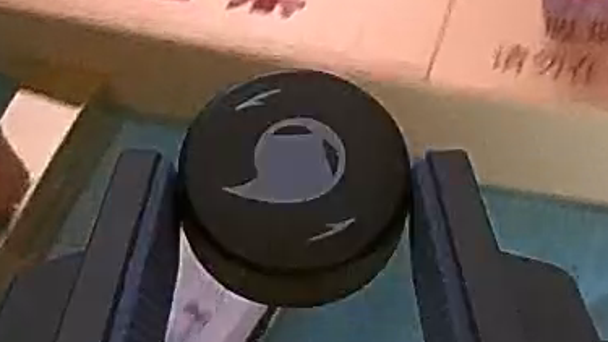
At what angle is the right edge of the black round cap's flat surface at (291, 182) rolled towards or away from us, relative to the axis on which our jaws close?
towards by 3°
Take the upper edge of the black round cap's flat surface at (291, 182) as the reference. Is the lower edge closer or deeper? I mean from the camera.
closer
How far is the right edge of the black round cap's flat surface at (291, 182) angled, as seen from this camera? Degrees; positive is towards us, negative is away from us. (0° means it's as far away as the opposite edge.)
4
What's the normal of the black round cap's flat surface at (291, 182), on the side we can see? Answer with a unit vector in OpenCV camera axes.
[-0.05, -0.39, -0.92]
